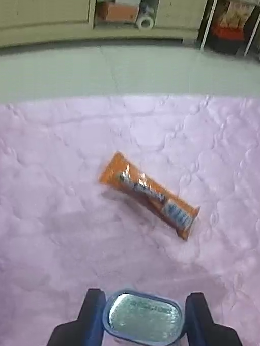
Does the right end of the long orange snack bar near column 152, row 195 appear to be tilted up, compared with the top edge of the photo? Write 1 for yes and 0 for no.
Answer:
0
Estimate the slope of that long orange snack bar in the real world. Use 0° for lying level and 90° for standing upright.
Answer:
7°.
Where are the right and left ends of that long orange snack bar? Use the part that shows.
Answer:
column 195, row 227 and column 108, row 163
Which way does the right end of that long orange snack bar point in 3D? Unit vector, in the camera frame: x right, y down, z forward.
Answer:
x=0.79, y=0.58, z=-0.22
